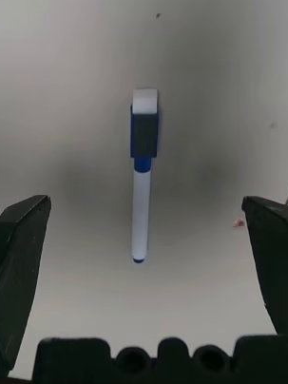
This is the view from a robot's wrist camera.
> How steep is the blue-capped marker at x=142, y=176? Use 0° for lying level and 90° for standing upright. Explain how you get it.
Ends: upper x=147, y=88; lower x=137, y=262
Axis, lower to upper (right, down, forward): [0.05, -0.73, -0.69]
Up: [0.04, 0.63, -0.77]
Result: 4 degrees
